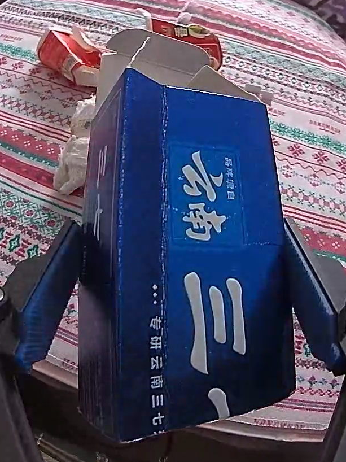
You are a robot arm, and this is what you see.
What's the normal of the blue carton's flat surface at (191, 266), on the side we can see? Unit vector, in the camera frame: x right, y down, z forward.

x=0.35, y=-0.18, z=-0.92

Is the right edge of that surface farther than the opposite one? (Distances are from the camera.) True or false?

True.

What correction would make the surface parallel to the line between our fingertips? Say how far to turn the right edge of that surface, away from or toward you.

Turn it toward me by 20°.

